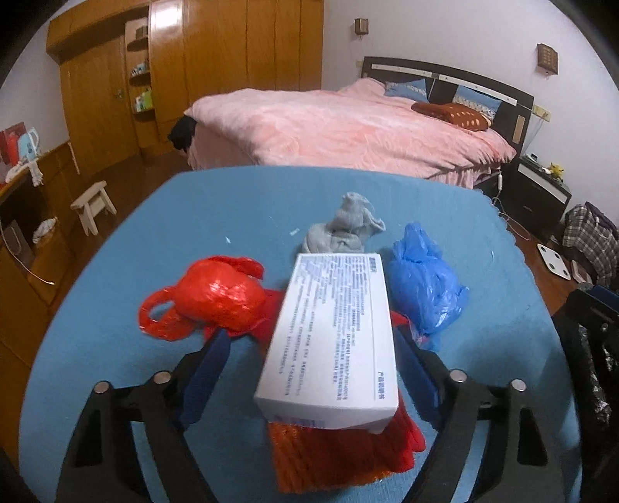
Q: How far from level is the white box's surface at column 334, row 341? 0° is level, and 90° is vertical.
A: 12 degrees
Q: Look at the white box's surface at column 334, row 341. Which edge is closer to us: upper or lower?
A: The lower edge
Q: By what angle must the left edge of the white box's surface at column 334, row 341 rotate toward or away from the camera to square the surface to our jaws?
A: Turn it toward the camera by 6 degrees
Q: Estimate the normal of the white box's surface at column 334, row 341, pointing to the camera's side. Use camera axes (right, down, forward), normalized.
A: x=-0.09, y=-0.85, z=-0.53
